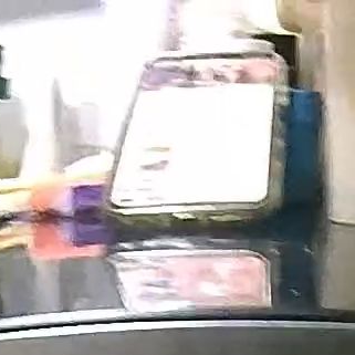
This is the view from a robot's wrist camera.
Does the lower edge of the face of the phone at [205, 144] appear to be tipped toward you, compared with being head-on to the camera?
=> Yep.
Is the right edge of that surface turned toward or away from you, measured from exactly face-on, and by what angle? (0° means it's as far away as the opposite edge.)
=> 6° toward me.
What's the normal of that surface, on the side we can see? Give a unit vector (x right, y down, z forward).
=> [-0.09, -0.80, -0.59]
